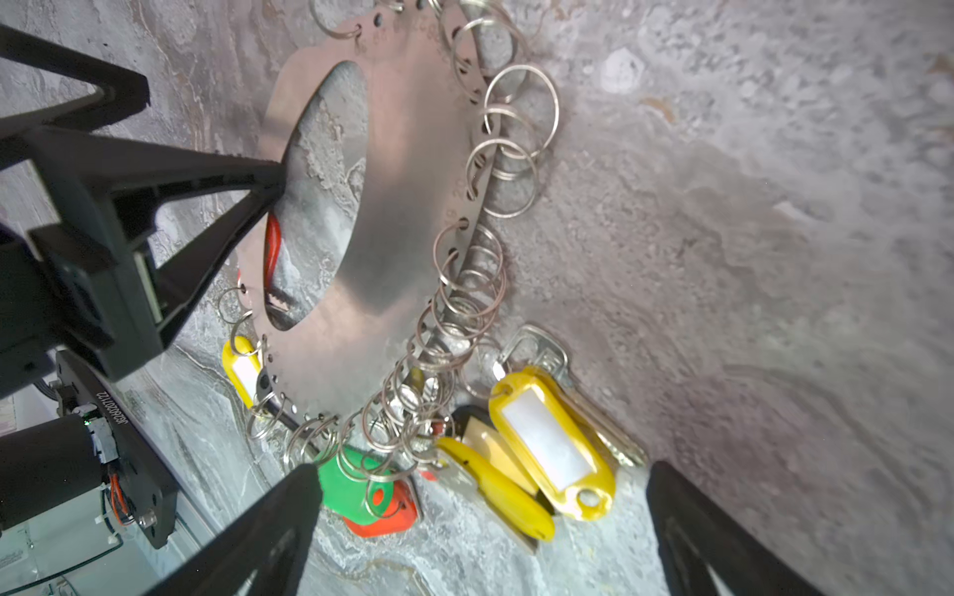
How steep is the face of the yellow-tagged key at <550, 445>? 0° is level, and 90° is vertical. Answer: 8°
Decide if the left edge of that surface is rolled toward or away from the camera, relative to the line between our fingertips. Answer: away
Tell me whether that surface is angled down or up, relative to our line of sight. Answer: down
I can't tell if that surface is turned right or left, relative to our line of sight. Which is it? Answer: left
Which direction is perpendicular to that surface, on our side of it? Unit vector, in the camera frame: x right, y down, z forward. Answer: (-0.36, 0.09, -0.93)
